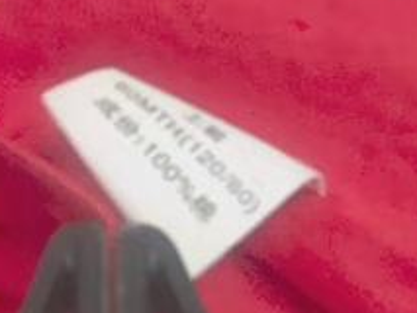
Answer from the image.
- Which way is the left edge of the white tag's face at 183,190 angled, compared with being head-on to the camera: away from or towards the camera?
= towards
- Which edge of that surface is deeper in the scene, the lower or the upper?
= upper
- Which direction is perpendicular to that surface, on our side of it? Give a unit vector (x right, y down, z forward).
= (0.14, -0.78, -0.61)
